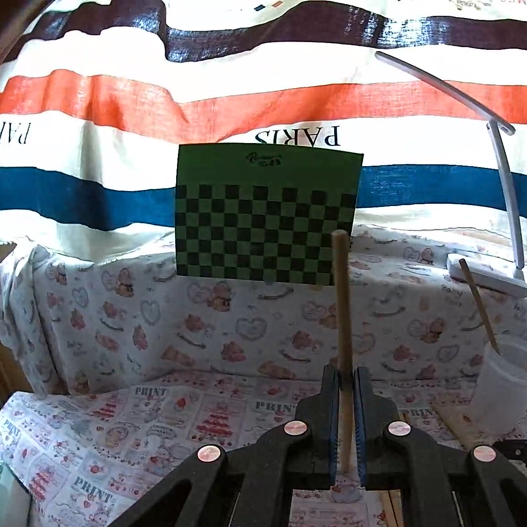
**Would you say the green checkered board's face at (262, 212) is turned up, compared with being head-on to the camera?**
no

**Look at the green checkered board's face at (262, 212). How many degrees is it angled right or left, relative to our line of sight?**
left by 8°

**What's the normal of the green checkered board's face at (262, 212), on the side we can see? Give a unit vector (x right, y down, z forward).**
(-0.12, 0.33, -0.94)

